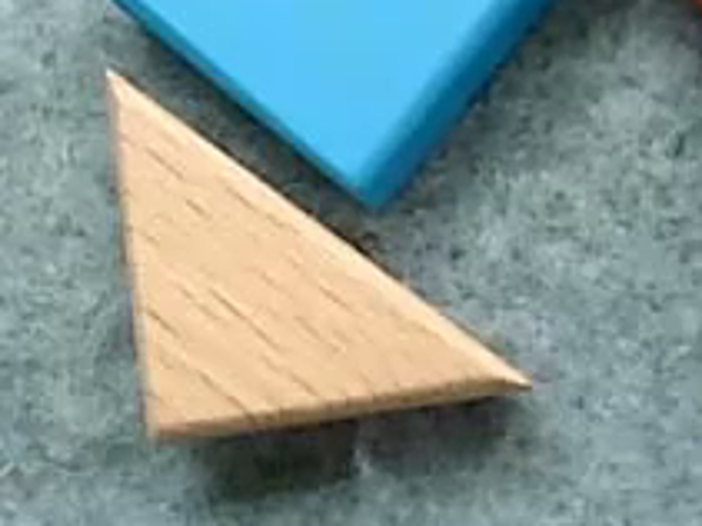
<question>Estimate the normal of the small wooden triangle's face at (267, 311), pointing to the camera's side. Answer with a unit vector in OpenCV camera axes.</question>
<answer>(-0.21, -0.15, -0.97)</answer>
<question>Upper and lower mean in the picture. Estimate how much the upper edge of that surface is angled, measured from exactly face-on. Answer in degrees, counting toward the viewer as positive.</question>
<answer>-7</answer>
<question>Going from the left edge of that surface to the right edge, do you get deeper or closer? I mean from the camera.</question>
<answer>closer</answer>
